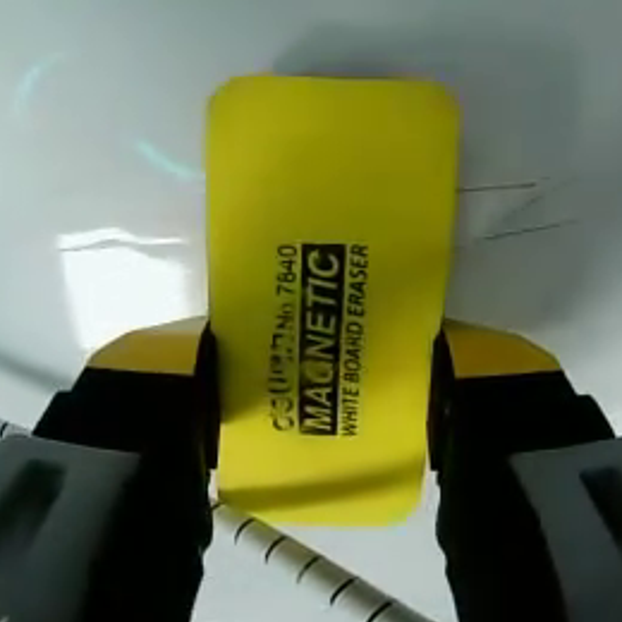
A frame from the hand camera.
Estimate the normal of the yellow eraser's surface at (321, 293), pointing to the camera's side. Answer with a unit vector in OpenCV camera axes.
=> (-0.02, 0.32, -0.95)
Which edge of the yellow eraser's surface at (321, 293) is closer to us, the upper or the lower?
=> The upper edge
